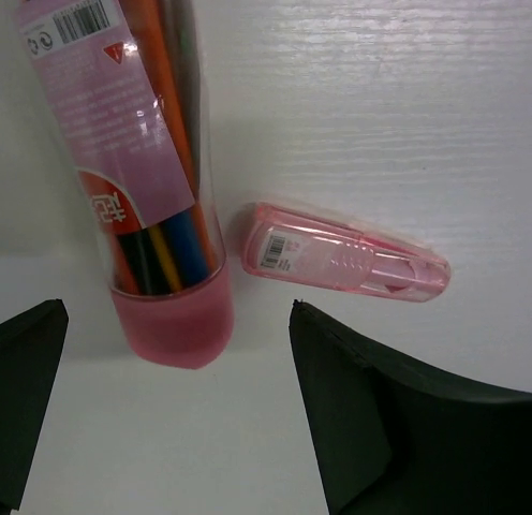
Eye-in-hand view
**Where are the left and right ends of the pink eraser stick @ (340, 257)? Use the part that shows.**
(247, 234) and (448, 284)

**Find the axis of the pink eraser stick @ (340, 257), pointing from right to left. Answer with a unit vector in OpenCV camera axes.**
x=-0.91, y=-0.22, z=-0.34

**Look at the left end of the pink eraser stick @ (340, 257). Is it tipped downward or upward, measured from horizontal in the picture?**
Up.

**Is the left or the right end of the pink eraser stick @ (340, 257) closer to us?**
Left.

